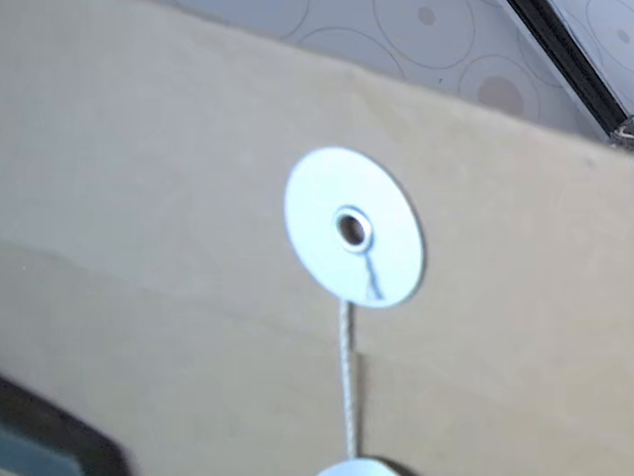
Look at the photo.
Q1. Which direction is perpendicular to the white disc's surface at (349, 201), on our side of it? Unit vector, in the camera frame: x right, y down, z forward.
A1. [-0.72, 0.33, -0.61]

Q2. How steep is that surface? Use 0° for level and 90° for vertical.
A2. 61 degrees.

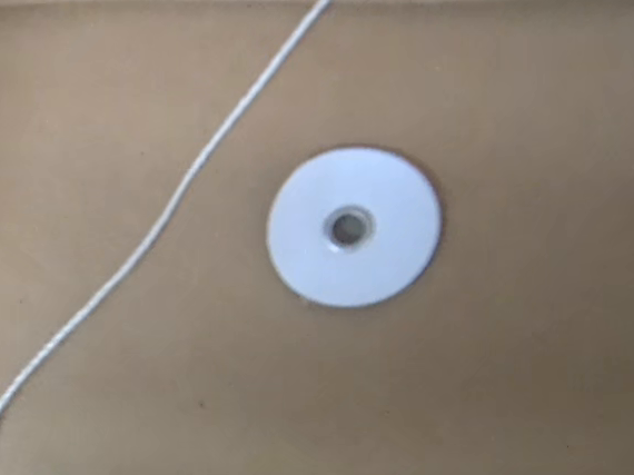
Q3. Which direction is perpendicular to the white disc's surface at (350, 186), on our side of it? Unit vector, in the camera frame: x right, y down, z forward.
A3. [-0.11, -0.24, -0.96]

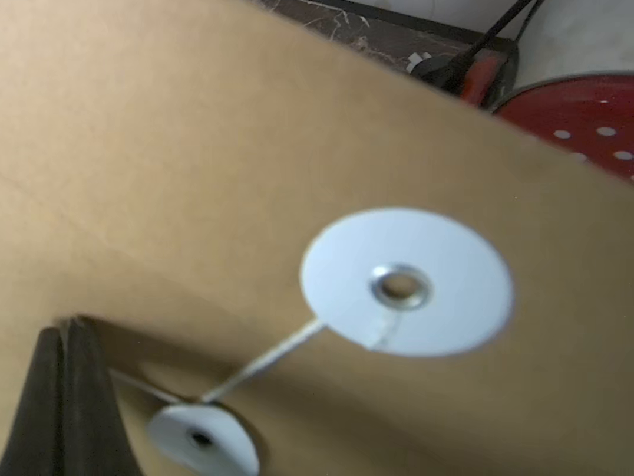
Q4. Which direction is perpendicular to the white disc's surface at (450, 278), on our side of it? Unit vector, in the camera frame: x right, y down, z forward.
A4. [0.05, 0.52, -0.85]

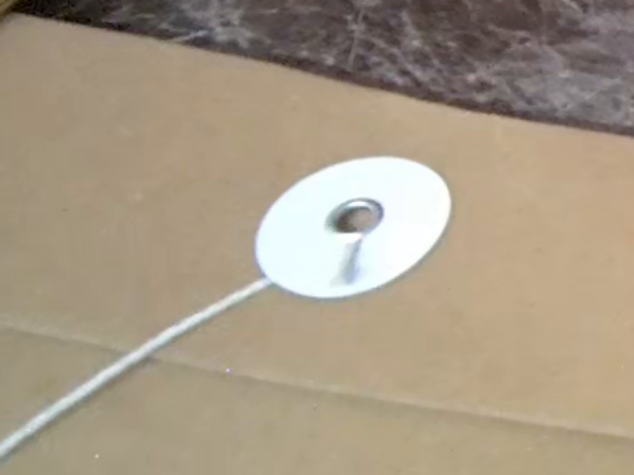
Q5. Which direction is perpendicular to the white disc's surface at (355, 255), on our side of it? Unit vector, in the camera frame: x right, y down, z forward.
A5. [-0.41, -0.47, -0.78]

